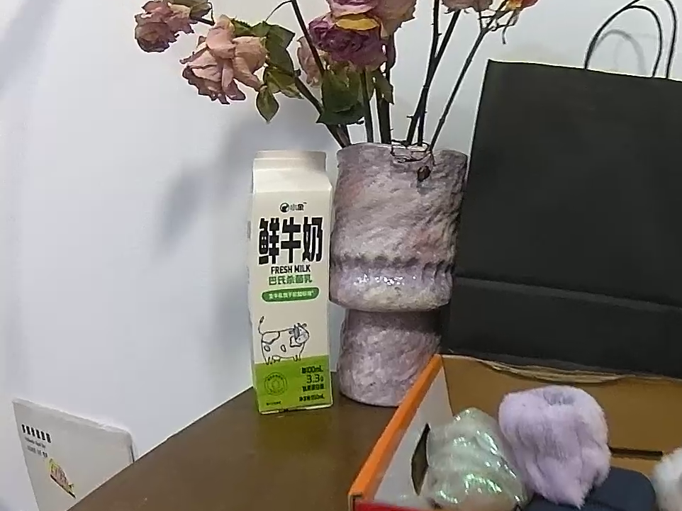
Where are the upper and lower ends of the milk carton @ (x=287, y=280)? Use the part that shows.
(x=291, y=150) and (x=295, y=409)
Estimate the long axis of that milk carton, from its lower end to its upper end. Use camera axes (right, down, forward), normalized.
(-0.01, -1.00, -0.06)
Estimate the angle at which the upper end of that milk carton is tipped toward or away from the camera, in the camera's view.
Toward the camera by 6°.
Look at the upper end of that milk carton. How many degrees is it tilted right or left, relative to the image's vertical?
Left by 1°.
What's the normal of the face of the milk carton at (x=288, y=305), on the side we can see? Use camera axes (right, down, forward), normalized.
(0.21, 0.07, -0.98)
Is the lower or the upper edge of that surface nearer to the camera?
The upper edge.
